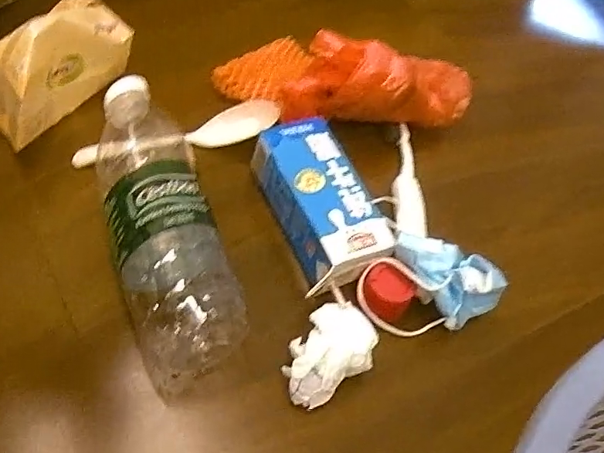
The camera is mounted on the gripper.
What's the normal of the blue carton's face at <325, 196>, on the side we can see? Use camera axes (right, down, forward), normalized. [0.21, -0.59, -0.78]
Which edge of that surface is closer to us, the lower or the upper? the lower edge
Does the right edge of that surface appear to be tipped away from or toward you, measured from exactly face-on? away from me
